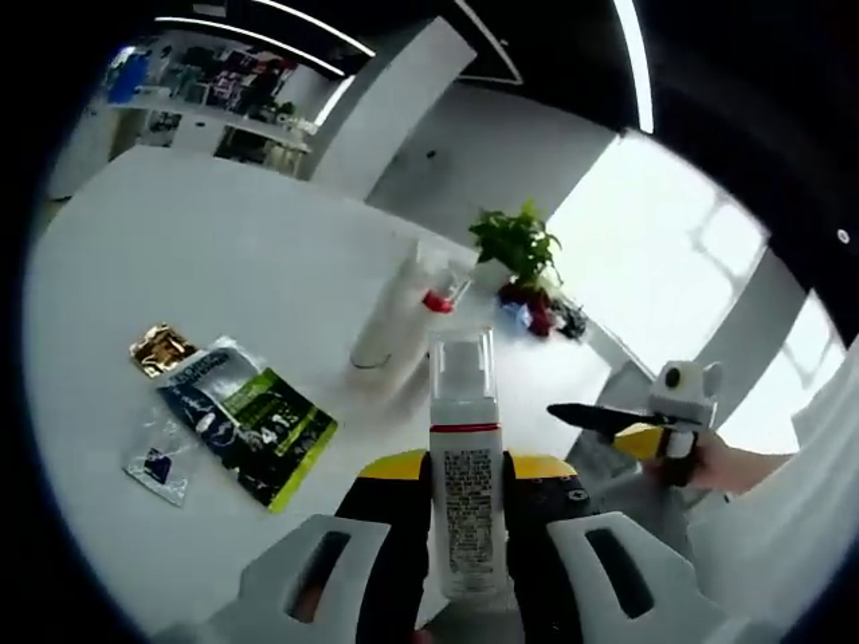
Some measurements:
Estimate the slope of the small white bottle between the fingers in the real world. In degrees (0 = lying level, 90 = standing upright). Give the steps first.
Ends: upper <463, 330>; lower <471, 598>
Axis, lower to upper (right, down, forward): (0.00, -0.94, 0.33)
Up: (0.53, -0.75, -0.40)
Result: 35 deg

